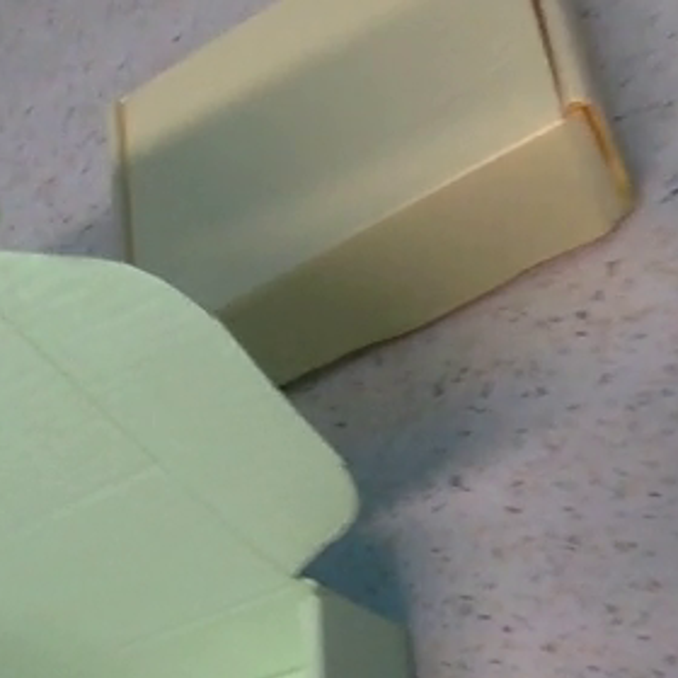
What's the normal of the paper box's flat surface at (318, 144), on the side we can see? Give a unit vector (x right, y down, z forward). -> [-0.58, -0.44, -0.69]
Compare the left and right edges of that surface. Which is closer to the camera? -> Right.
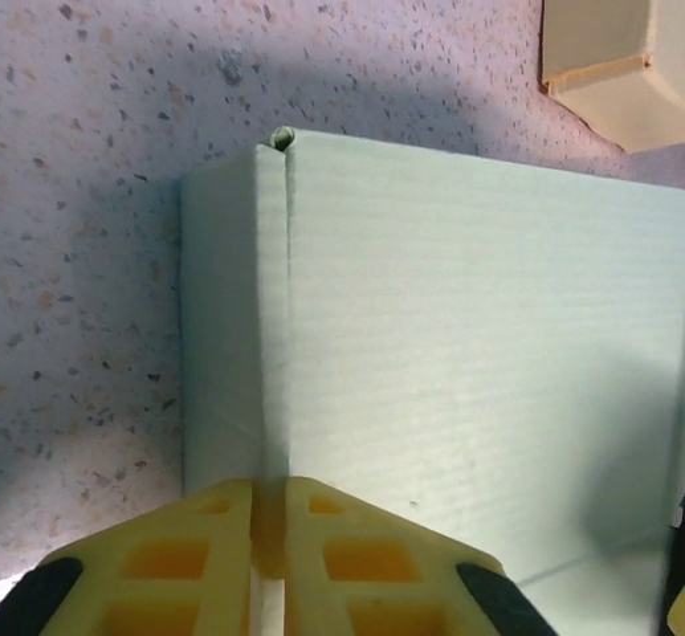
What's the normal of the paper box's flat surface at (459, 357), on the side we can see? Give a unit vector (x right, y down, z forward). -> [0.59, 0.11, -0.80]
